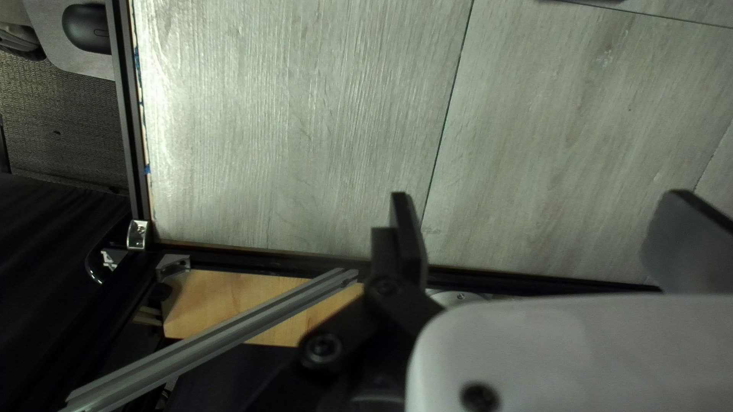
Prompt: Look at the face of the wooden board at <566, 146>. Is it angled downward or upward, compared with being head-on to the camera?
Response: Downward

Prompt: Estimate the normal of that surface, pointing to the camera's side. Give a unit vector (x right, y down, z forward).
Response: [0.04, 0.46, -0.89]

